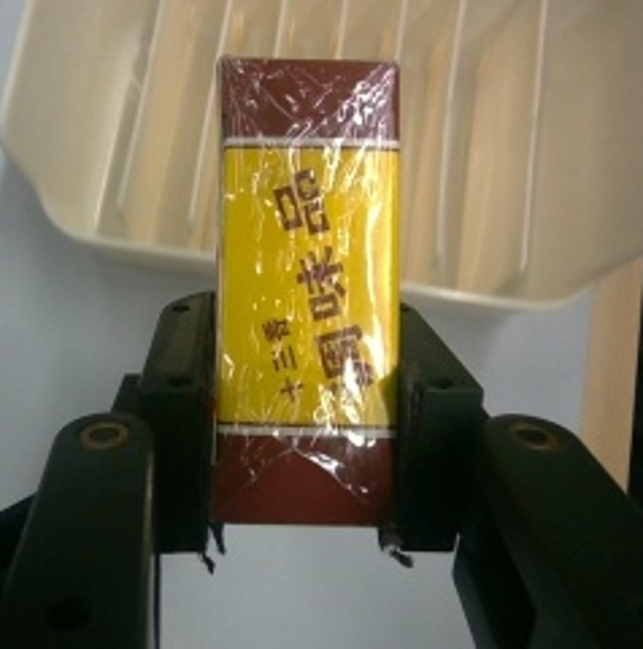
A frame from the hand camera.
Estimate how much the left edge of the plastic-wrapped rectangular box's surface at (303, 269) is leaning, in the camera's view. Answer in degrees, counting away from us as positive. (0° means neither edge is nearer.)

-5

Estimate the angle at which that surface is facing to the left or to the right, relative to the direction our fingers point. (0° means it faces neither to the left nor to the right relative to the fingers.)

3° left

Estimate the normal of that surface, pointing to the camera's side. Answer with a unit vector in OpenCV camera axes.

[0.11, 0.01, -0.99]

